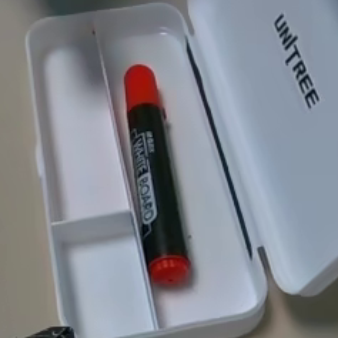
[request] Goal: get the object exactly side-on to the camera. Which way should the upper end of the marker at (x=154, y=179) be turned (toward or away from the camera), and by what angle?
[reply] Turn it toward the camera by 40°.
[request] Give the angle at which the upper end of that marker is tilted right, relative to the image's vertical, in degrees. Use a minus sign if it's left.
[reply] -8
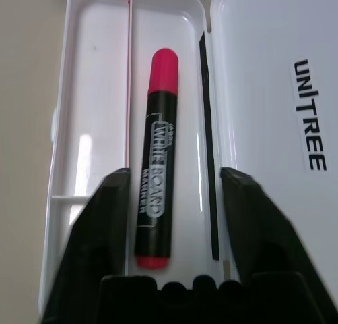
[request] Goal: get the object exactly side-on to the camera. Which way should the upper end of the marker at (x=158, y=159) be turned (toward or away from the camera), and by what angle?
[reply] Turn it toward the camera by 19°.
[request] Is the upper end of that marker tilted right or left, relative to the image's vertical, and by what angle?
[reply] Right by 3°.
